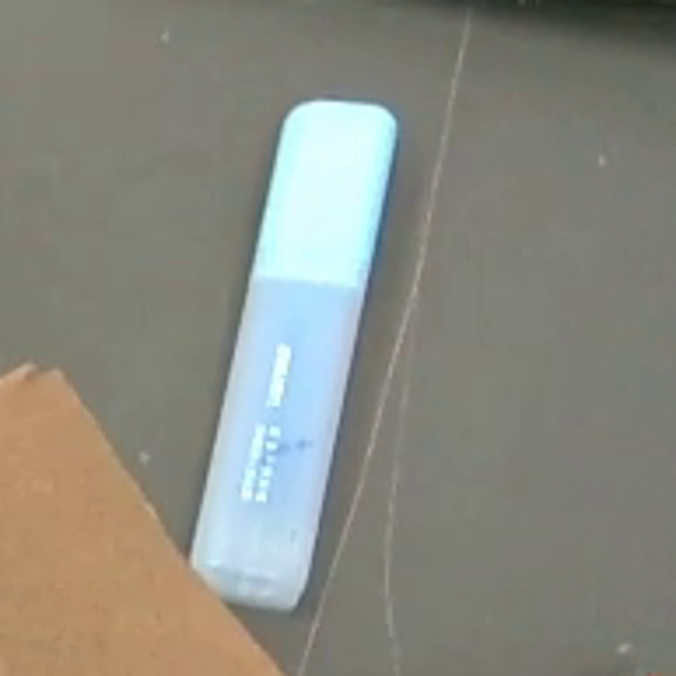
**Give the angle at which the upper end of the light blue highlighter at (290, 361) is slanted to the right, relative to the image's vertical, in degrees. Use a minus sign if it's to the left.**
12

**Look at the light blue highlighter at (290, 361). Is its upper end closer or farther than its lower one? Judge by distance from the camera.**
Farther

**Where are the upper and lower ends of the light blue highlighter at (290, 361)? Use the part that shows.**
(344, 100) and (239, 605)

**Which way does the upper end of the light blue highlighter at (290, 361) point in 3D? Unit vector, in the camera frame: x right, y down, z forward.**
x=0.13, y=-0.90, z=0.42

